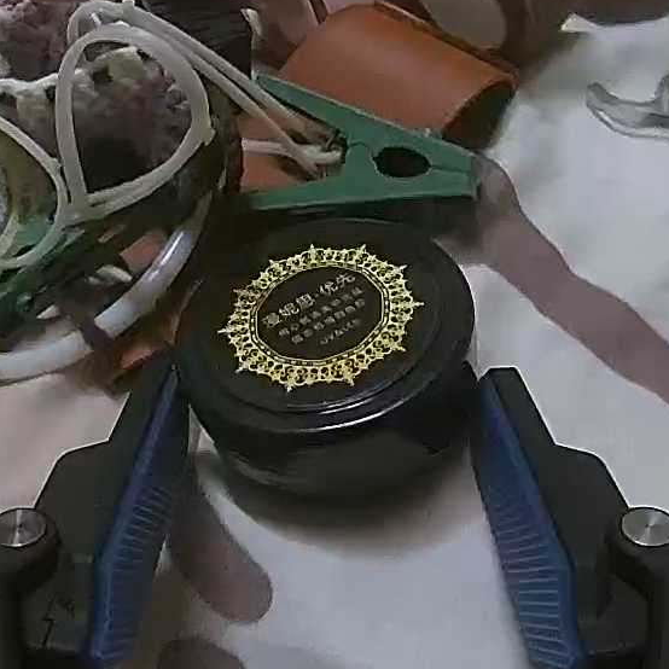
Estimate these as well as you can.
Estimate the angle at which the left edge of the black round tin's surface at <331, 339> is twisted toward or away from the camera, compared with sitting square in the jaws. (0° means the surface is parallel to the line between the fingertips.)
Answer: 8 deg away
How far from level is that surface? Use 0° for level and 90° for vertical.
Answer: 5 deg
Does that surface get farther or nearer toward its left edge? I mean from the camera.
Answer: farther
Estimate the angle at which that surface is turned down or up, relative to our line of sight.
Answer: 34 deg up
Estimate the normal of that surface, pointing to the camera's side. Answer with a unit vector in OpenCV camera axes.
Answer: (-0.14, -0.56, -0.81)
